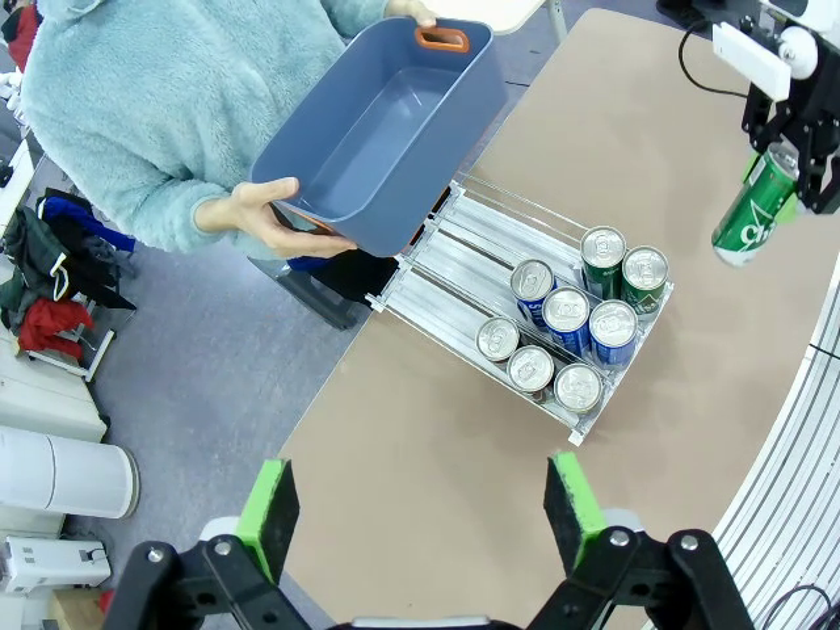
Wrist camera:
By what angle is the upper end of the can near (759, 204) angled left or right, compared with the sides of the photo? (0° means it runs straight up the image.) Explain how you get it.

Ends: upper (789, 146); lower (725, 262)
Result: 29° right.

